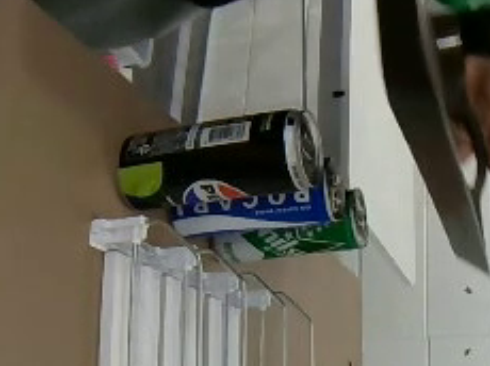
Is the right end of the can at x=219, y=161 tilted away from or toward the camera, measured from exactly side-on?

Toward

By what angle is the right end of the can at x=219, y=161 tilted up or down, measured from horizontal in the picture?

9° up

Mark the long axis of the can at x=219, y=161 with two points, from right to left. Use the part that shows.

x=320, y=147 and x=118, y=179

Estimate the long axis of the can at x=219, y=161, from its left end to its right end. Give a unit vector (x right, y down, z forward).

[0.93, -0.12, -0.35]

